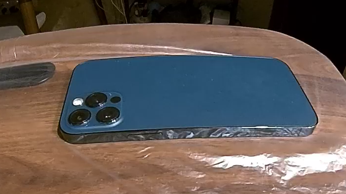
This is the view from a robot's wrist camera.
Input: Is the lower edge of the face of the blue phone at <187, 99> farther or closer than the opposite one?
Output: Closer
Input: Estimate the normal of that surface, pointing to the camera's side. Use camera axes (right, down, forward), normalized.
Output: [0.03, -0.77, -0.64]
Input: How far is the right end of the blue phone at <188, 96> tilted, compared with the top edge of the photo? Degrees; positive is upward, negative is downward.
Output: -1
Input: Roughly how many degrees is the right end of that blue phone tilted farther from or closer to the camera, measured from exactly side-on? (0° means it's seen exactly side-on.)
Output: Farther by 6 degrees
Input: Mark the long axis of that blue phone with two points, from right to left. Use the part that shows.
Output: <318, 103> and <57, 100>
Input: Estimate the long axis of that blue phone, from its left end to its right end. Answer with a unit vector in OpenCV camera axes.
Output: [1.00, 0.00, 0.04]
